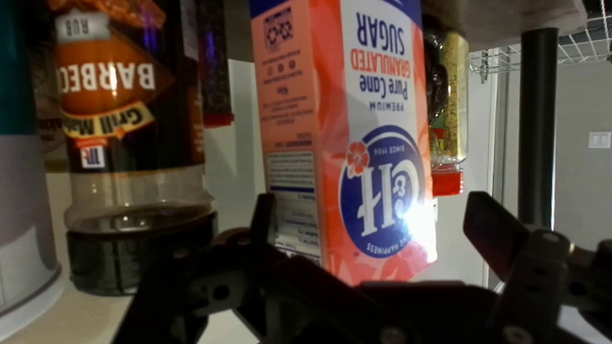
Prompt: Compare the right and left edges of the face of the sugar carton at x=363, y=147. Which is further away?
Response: Right

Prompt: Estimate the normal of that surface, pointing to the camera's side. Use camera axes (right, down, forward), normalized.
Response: (0.67, 0.00, -0.74)

